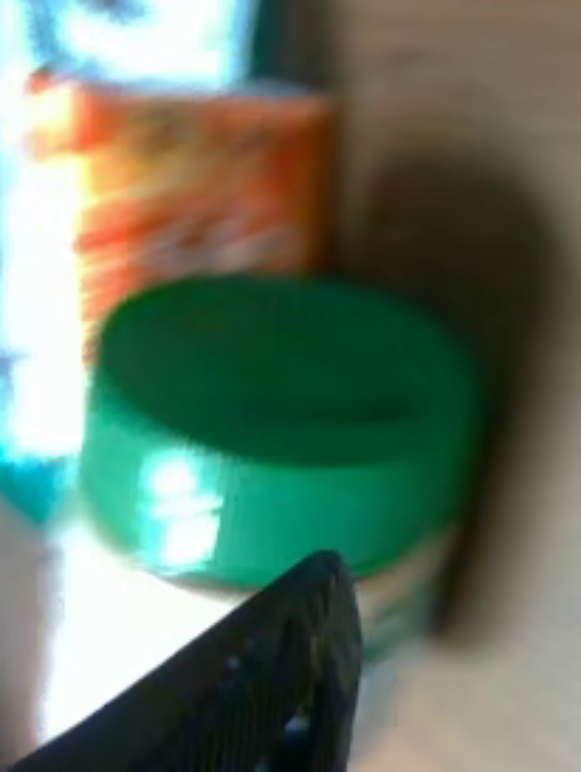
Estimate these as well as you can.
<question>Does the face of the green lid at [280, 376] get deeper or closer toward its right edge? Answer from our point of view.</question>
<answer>Deeper.</answer>
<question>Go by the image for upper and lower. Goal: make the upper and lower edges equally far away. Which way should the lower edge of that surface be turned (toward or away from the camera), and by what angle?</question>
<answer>Turn it away from the camera by 50 degrees.</answer>
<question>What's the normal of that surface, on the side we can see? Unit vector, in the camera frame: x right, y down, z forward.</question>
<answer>x=0.14, y=-0.75, z=-0.65</answer>
